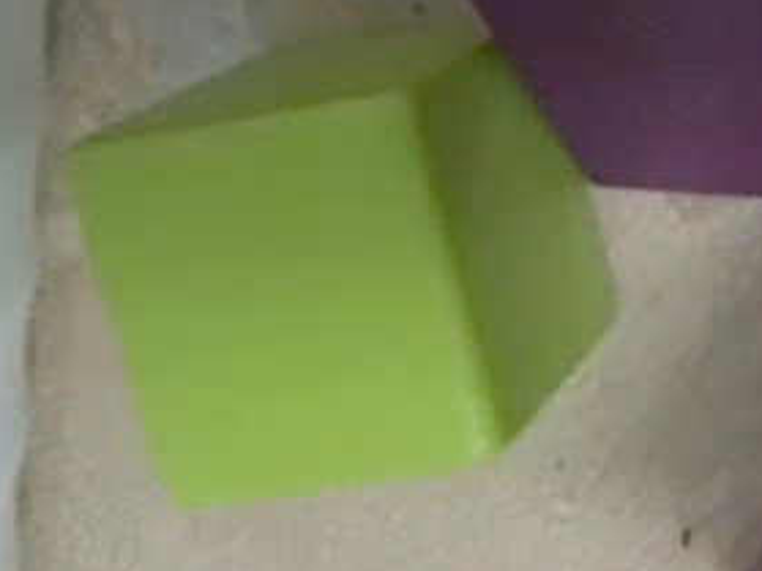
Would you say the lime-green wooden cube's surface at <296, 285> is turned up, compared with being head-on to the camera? nope
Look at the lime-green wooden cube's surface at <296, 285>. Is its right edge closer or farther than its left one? closer
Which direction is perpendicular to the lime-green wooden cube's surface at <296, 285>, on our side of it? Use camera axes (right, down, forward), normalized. [-0.40, 0.35, -0.85]
